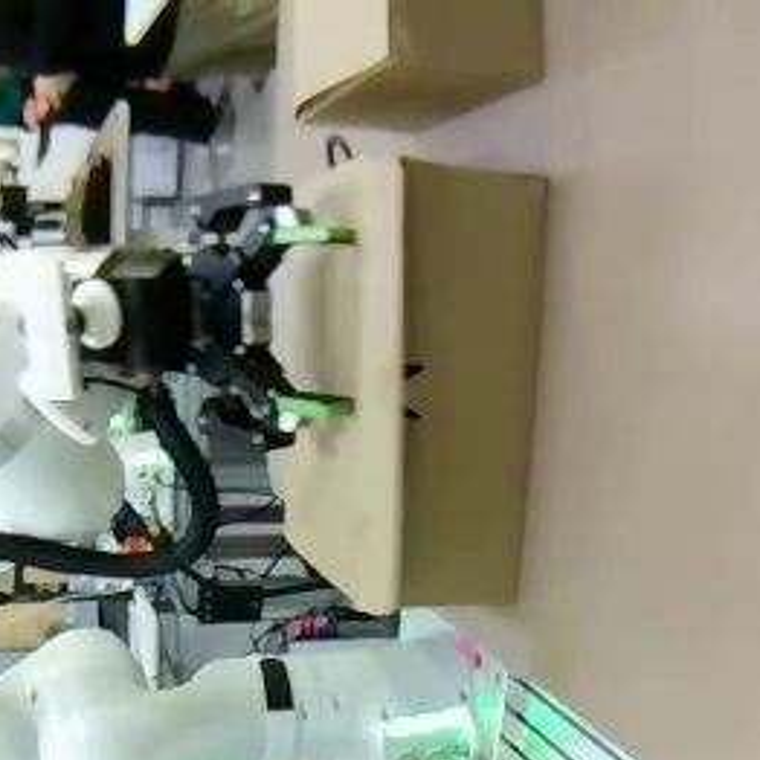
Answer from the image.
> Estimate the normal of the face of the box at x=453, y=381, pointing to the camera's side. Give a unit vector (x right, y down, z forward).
(0.38, 0.09, -0.92)
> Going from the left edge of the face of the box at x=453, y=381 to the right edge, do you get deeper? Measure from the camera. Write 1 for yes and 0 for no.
1
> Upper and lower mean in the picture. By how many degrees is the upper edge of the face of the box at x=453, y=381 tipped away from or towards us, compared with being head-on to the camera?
6° towards us
